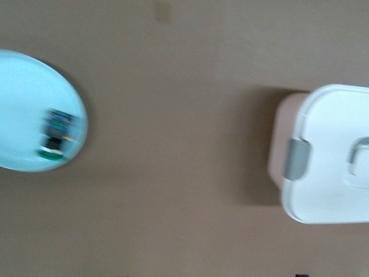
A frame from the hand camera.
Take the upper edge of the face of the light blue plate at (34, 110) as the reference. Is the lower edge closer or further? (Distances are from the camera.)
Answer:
further
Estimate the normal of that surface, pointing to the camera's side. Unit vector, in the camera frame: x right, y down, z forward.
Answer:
x=0.10, y=0.23, z=-0.97
